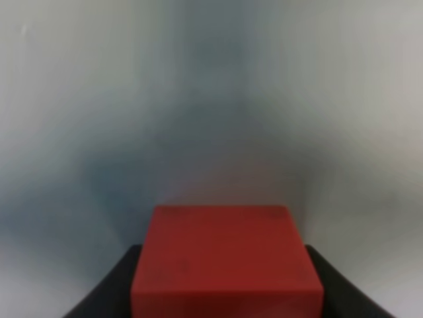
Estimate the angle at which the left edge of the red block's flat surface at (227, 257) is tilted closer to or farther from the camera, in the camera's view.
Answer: 4 degrees closer to the camera.
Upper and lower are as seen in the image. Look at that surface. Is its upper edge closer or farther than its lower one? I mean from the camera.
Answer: Farther.
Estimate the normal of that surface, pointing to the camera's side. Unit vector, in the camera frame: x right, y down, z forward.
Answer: x=0.02, y=-0.89, z=-0.45
